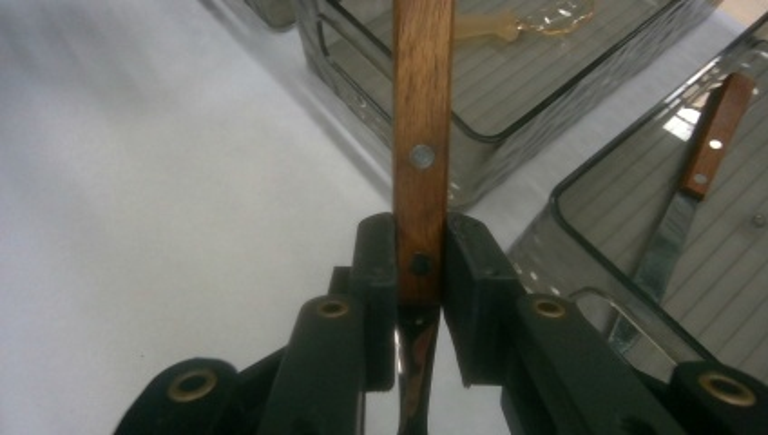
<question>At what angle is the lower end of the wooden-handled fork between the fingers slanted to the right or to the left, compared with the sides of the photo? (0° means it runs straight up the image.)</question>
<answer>to the left by 1°</answer>
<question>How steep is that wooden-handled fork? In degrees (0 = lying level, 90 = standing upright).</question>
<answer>29°</answer>
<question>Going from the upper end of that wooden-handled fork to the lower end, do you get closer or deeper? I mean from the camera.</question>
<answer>deeper</answer>
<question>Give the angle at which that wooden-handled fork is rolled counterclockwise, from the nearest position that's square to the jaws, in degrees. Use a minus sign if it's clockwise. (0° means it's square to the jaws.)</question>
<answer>0</answer>
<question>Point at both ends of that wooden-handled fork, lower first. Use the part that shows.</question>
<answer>x=416, y=433 and x=424, y=0</answer>
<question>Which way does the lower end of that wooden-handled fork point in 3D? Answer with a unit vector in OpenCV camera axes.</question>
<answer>[-0.01, 0.99, 0.12]</answer>
